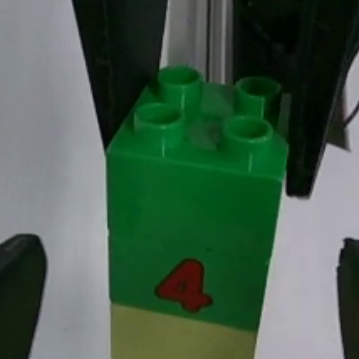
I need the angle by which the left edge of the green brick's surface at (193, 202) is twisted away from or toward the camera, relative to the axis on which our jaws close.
11 deg away from the camera
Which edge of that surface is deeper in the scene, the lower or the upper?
the lower edge
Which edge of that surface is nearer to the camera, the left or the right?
the right edge
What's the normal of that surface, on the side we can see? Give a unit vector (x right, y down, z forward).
x=-0.22, y=0.57, z=-0.79
